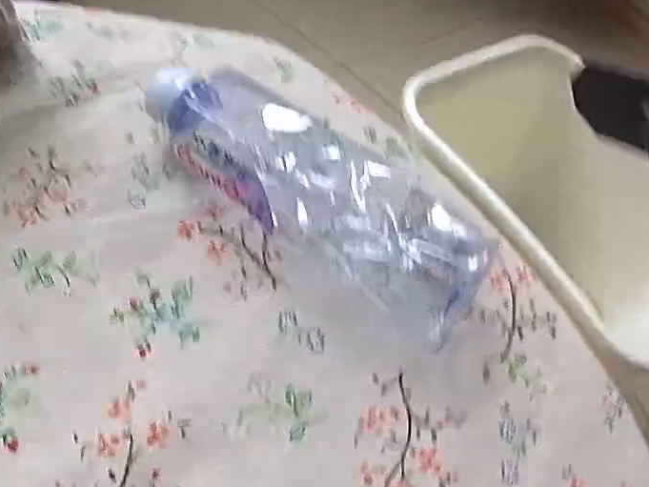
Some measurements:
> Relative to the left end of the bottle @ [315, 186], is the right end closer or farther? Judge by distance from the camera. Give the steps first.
Ends: right [469, 307]; left [148, 82]
Axis, left to right (right, down, forward): [0.81, 0.58, -0.10]
Result: Closer
